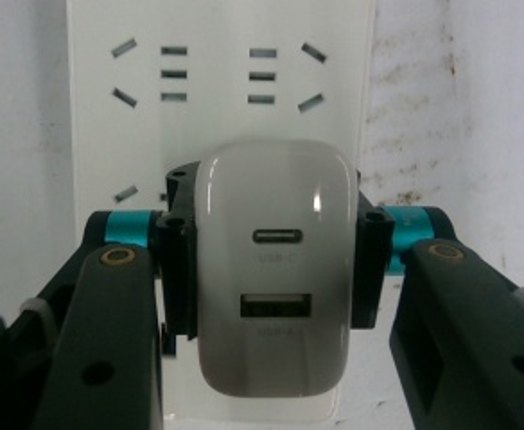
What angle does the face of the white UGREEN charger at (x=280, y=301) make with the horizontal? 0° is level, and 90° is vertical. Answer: 4 degrees
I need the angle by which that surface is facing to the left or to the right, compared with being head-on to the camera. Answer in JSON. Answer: {"direction": "right", "degrees": 10}
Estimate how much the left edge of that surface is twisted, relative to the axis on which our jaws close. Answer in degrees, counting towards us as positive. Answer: 1
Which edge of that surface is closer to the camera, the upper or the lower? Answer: Upper
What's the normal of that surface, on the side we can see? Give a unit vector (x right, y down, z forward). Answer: (0.11, 0.20, -0.97)
